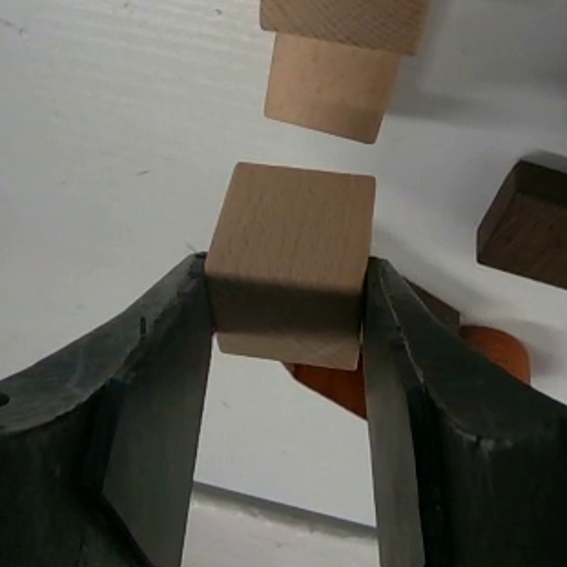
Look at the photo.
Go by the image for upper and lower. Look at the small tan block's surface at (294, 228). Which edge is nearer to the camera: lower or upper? The lower edge.
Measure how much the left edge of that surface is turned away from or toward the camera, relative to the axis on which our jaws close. 1° toward the camera.
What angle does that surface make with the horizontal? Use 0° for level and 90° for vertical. 84°.
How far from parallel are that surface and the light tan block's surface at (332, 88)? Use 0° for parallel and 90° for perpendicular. 85°.
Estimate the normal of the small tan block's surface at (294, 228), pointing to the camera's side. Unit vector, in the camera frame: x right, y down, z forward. (-0.03, -0.59, -0.81)
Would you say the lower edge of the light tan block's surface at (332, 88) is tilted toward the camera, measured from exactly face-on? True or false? False.
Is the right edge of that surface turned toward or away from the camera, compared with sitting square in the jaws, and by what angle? 11° toward the camera.
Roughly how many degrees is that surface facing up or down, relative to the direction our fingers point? 9° up.
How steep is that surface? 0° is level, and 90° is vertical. 2°.
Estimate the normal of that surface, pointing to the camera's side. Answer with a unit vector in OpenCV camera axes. (-0.23, 0.75, -0.63)
